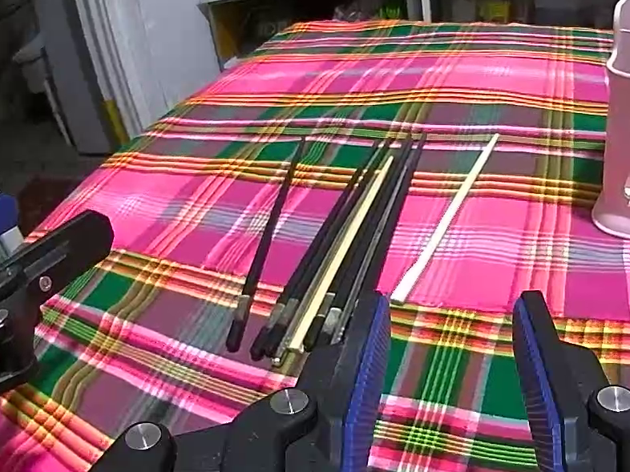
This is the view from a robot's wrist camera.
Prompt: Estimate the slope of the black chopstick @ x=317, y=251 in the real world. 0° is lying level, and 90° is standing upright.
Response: 1°

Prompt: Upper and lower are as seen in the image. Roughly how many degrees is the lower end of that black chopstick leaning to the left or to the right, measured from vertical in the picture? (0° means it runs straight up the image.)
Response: 30° to the left

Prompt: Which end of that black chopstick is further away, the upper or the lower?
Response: the upper end

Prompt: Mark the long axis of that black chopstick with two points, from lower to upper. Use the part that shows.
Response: x=256, y=361 and x=382, y=141

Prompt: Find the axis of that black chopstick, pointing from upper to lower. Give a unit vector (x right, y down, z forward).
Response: (-0.38, 0.63, -0.68)

